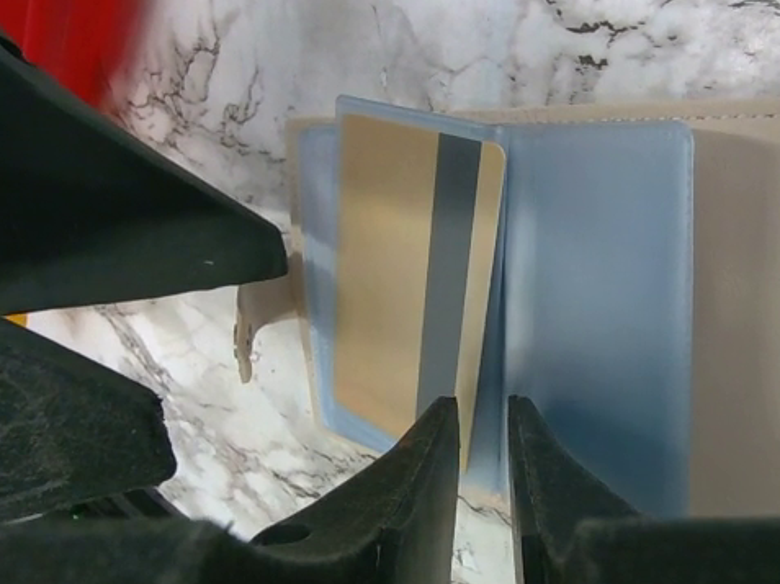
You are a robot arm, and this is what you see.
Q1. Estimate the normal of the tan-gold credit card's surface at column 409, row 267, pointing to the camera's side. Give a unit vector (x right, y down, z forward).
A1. x=-0.76, y=0.18, z=-0.62

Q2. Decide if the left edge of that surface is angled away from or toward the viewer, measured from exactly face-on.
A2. away

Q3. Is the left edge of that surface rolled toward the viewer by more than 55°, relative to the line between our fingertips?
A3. no

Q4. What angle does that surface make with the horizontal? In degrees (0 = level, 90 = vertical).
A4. 2°

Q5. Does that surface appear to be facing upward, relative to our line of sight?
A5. no

